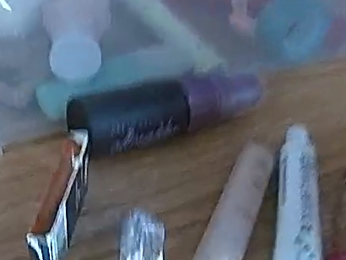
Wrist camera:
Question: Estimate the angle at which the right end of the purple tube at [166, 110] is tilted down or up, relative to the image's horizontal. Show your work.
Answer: Ends: right [263, 87]; left [69, 135]
Result: Up by 14 deg.

